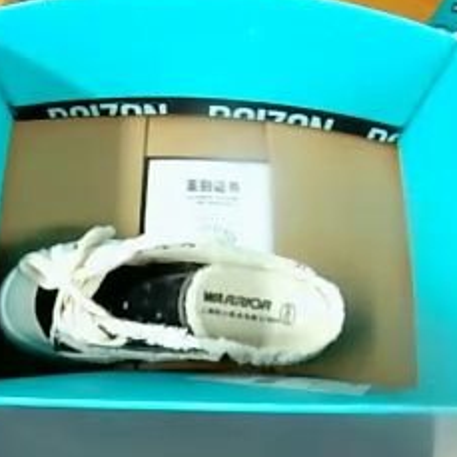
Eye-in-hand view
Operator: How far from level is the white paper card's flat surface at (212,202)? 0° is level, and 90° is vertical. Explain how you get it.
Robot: Normal (right, down, forward): [0.06, -0.33, -0.94]
Up: [0.08, -0.35, -0.93]
Result: 1 degree
